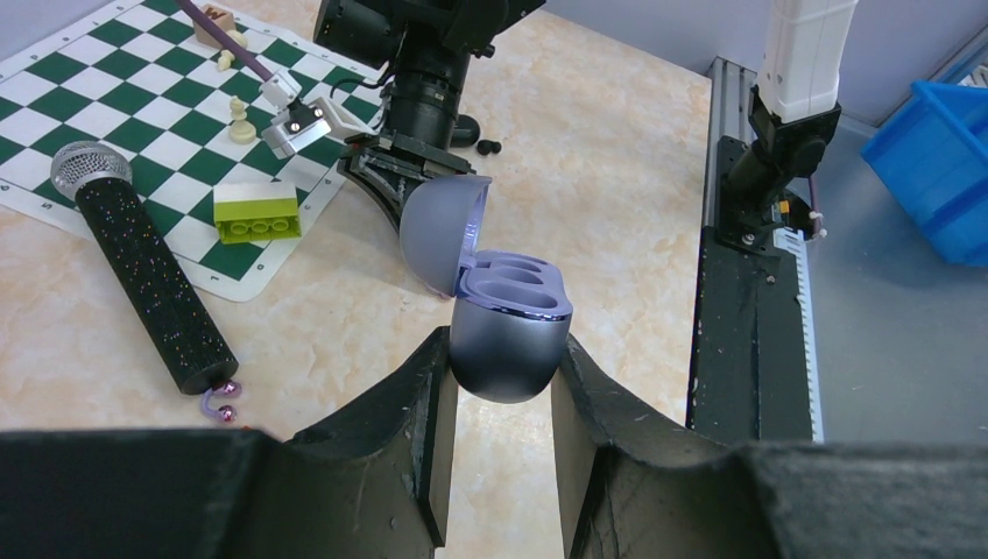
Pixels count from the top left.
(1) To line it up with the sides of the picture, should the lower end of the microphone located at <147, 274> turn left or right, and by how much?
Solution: Turn it 30 degrees left.
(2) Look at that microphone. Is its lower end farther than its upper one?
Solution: Nope.
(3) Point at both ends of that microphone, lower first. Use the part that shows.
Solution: <213, 388> and <70, 143>
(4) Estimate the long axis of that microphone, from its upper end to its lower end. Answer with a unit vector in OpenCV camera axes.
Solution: (0.61, 0.74, -0.27)
